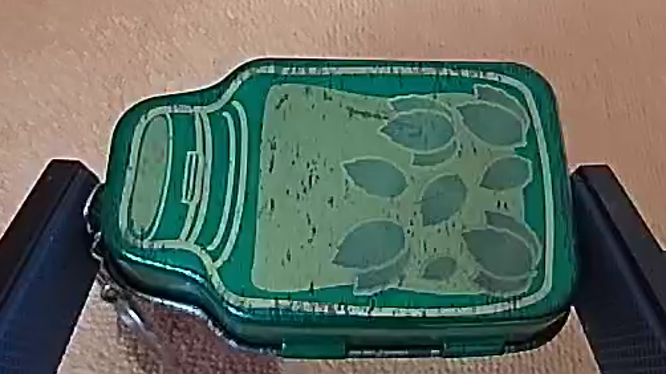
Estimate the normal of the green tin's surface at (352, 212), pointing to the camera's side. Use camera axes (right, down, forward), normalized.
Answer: [0.02, -0.42, -0.91]
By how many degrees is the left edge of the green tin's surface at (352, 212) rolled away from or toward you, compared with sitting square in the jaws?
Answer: 0 degrees
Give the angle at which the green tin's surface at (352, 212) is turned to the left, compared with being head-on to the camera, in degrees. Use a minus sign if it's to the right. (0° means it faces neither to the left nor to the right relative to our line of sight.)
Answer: -2
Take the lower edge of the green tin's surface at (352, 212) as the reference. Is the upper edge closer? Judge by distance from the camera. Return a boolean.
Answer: false
